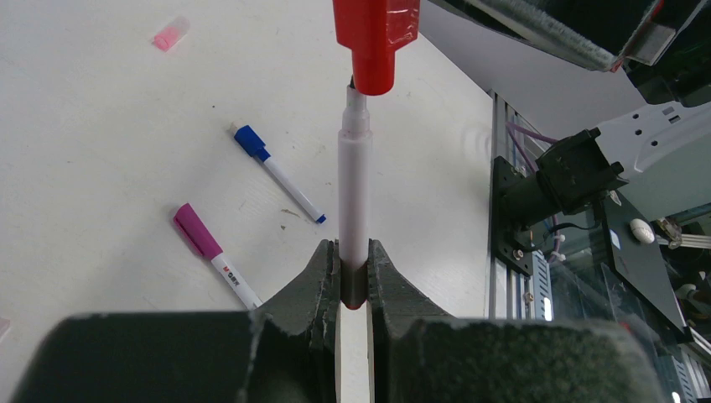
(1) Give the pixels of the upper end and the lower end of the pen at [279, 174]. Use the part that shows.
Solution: [233, 122] and [322, 222]
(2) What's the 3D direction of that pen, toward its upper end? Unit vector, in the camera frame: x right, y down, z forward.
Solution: x=-0.65, y=-0.75, z=-0.11
